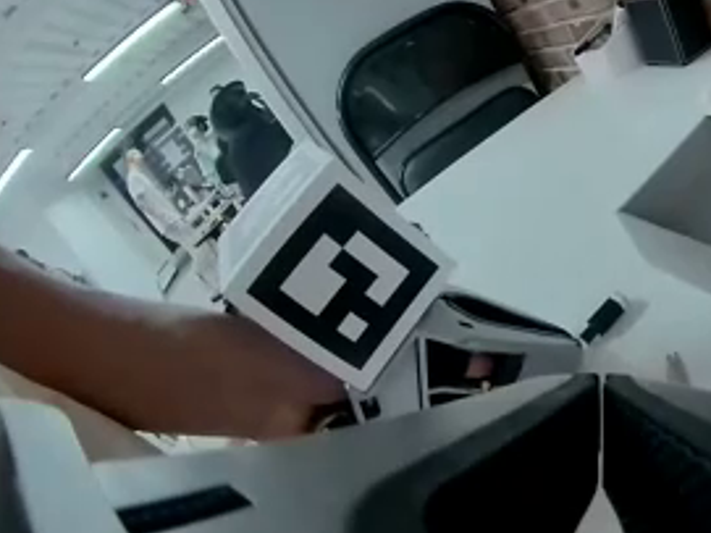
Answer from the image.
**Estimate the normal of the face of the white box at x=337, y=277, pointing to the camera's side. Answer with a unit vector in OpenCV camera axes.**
x=0.05, y=0.13, z=-0.99

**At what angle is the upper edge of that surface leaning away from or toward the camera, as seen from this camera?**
toward by 9°

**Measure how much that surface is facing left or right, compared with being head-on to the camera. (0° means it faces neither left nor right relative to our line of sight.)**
right by 1°

